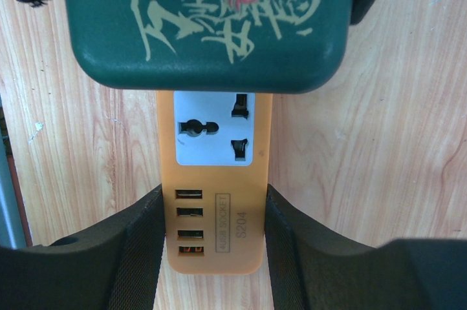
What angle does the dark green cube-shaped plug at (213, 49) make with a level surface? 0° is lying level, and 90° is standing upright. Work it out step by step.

Ends: right (347, 48); left (73, 51)
Axis, left to right (right, down, forward): (1.00, 0.00, 0.00)
Up: (-0.02, 0.32, -0.95)
Result: 2 degrees

